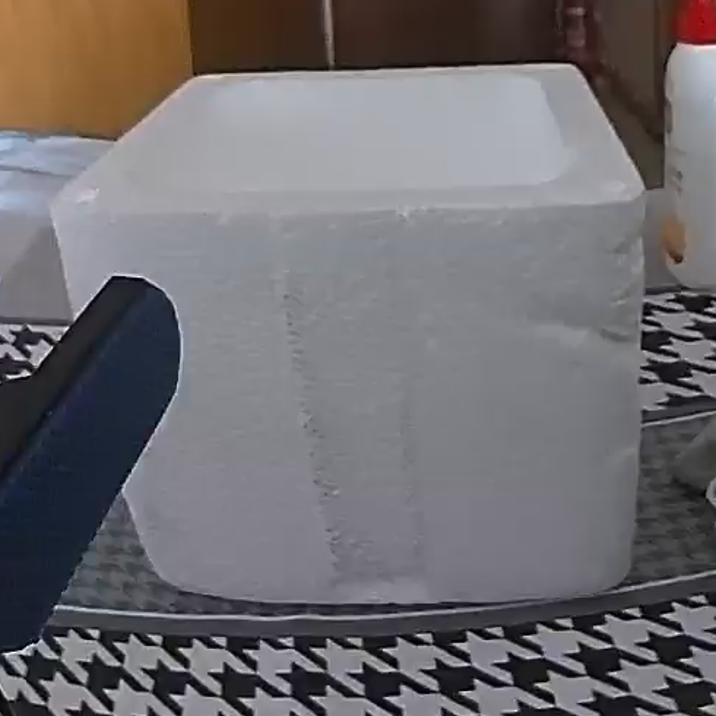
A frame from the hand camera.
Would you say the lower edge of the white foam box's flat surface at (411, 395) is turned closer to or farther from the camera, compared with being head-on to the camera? Farther.
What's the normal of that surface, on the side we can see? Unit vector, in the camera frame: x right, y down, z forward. (-0.09, 0.52, -0.85)
